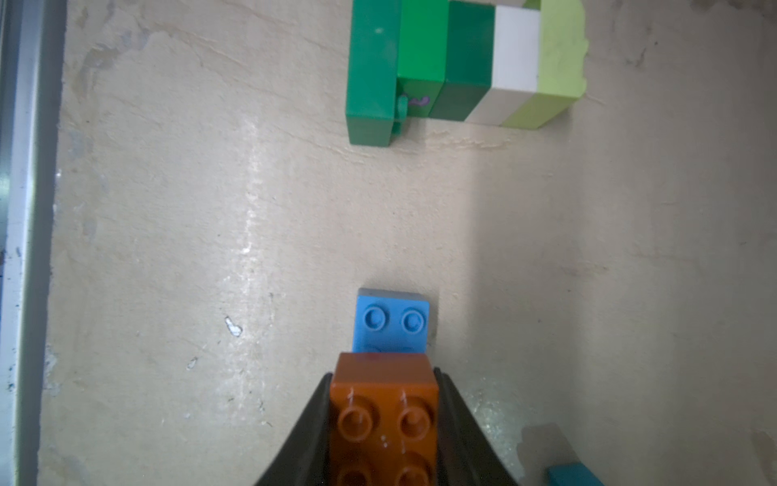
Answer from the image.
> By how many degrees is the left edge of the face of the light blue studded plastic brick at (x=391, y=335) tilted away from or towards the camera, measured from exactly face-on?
5° towards the camera
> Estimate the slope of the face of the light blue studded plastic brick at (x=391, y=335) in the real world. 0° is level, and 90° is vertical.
2°
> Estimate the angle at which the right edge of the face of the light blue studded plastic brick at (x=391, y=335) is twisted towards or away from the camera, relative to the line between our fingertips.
4° away from the camera
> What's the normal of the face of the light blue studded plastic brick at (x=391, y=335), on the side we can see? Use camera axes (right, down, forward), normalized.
x=0.08, y=-0.04, z=-1.00
